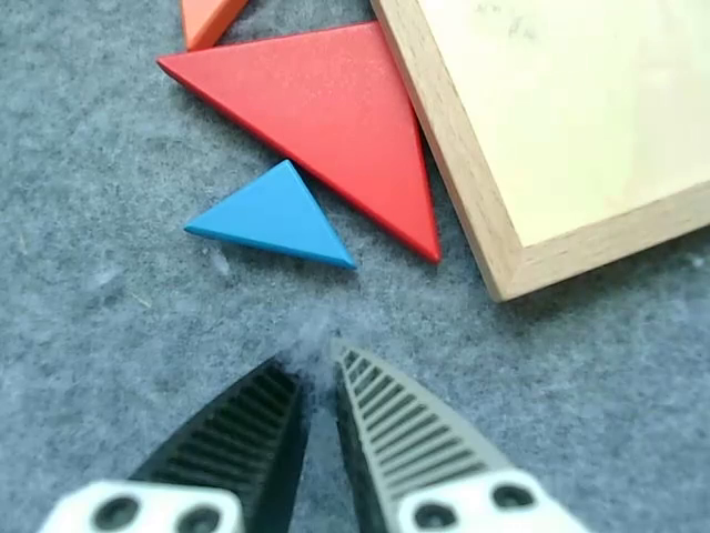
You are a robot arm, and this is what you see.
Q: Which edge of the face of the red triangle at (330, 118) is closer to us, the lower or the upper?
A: lower
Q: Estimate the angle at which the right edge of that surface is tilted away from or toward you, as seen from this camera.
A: 8 degrees toward
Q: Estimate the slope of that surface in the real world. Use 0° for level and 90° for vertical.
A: 2 degrees
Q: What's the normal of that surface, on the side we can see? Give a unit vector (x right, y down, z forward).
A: (-0.08, -0.12, -0.99)
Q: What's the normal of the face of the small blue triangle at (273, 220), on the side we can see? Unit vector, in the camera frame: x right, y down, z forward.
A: (-0.09, -0.12, -0.99)
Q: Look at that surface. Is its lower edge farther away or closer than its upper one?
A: closer
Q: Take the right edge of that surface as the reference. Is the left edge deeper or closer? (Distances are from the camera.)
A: deeper
